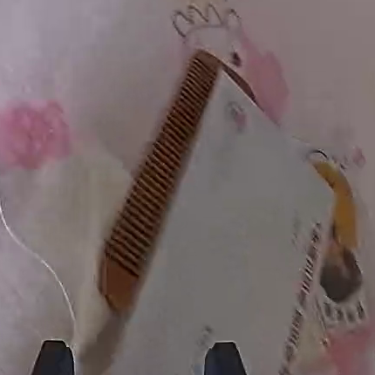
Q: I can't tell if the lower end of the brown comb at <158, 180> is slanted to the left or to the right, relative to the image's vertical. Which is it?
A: Left
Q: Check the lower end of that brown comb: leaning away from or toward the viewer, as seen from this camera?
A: Toward
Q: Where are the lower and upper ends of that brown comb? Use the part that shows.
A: <106, 307> and <210, 53>
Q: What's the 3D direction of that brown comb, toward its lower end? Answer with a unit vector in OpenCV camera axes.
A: [-0.28, 0.77, -0.57]
